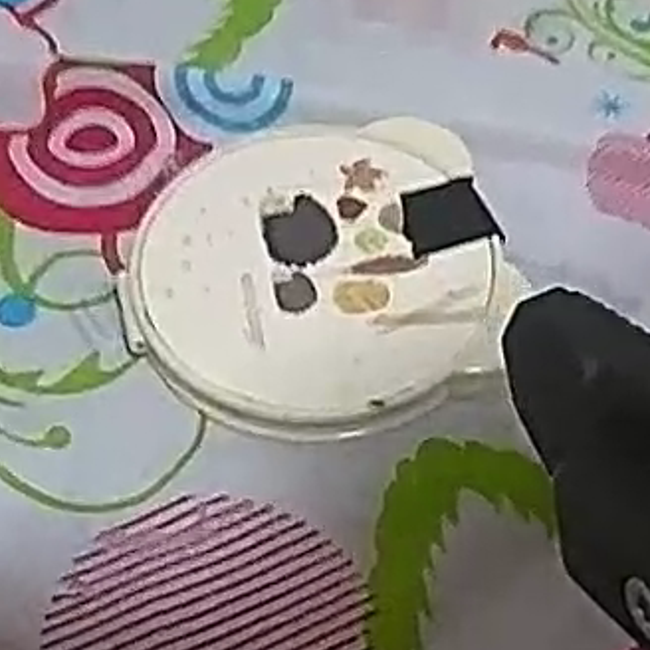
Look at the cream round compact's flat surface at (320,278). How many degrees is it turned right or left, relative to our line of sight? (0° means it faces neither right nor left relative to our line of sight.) left by 1°
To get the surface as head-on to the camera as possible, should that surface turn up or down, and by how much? turn it down by 38°
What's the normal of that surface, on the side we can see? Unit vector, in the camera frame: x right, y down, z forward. x=-0.01, y=-0.59, z=-0.81
